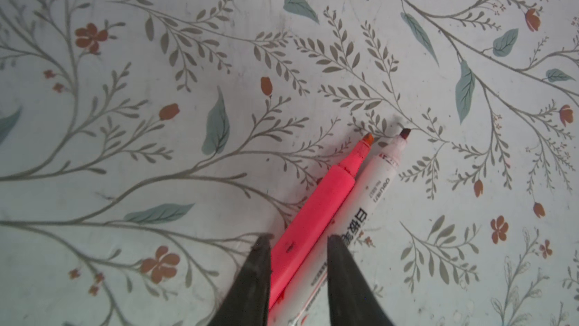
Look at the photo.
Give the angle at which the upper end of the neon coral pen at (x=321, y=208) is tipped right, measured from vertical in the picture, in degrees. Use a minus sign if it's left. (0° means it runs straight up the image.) 34
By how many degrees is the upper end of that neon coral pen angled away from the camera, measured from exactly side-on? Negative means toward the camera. 1
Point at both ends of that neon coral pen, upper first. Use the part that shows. (x=370, y=133) and (x=261, y=298)
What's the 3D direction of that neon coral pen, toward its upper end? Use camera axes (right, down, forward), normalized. [0.62, -0.78, 0.07]
